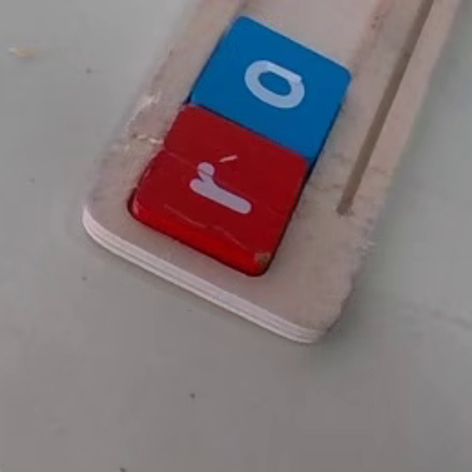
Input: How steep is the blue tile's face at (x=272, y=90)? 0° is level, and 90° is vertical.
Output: 2°
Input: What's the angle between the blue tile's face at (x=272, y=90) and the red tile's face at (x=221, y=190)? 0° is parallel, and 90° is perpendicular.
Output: 1°
